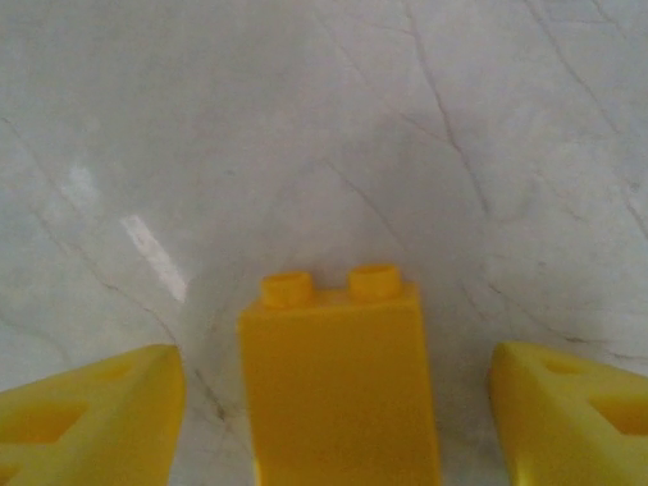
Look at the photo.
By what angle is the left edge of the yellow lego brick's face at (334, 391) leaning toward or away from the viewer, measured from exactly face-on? 8 degrees away from the viewer
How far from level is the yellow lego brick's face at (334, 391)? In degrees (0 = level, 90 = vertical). 1 degree
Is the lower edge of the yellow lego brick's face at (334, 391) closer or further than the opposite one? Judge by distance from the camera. further
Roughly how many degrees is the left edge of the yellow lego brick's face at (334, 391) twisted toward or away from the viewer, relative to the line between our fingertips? 7 degrees away from the viewer
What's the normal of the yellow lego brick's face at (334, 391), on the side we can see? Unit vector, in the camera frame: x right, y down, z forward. x=-0.14, y=0.15, z=-0.98
